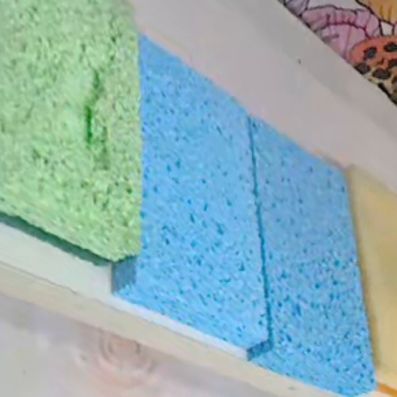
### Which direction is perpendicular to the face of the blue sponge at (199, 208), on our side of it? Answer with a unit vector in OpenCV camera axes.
[0.70, -0.42, -0.58]

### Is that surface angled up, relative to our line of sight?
yes

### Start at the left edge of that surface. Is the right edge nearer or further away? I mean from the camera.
further away

